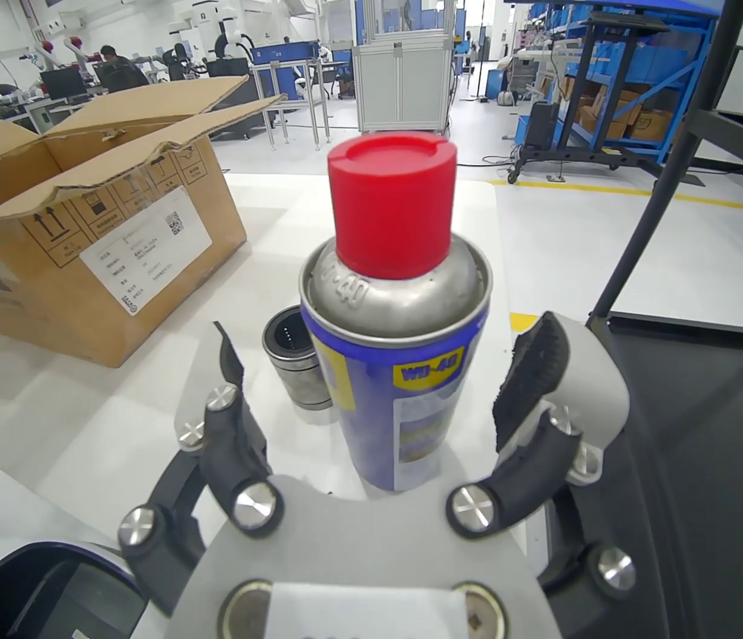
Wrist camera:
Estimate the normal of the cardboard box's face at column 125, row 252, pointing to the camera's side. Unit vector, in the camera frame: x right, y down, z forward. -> x=0.96, y=0.17, z=-0.23
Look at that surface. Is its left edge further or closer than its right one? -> closer
